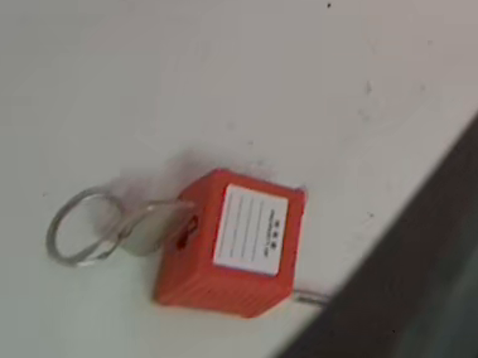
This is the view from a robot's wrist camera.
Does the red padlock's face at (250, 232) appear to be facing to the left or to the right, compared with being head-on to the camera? right
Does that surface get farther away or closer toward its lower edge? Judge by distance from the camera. closer
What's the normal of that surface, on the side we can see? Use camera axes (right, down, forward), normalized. [0.62, -0.31, -0.72]
